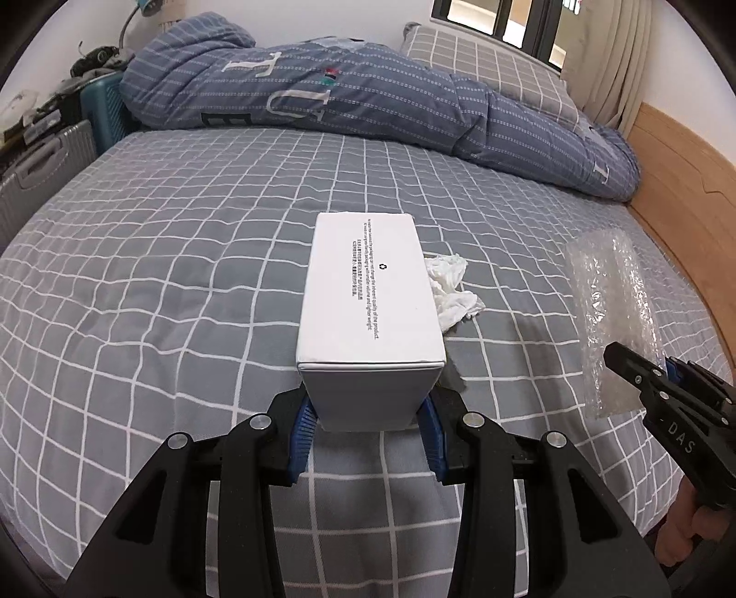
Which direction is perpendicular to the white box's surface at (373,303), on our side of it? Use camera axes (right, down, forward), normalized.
(0.03, -0.61, -0.79)

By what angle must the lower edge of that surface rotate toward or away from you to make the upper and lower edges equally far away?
turn it away from me by 37 degrees

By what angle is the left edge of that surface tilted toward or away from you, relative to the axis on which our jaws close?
toward by 1 degree

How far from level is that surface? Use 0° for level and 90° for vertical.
10 degrees

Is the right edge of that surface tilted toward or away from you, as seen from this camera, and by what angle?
away by 3 degrees

